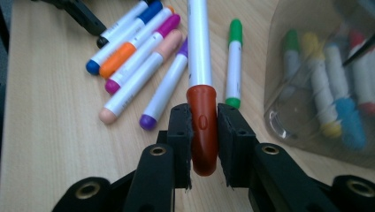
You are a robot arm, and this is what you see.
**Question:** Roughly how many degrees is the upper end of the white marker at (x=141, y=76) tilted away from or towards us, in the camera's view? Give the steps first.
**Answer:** Ends: upper (x=179, y=32); lower (x=102, y=121)
Axis, lower to upper (right, down, forward): (0.47, -0.75, 0.47)
Result: 30° away

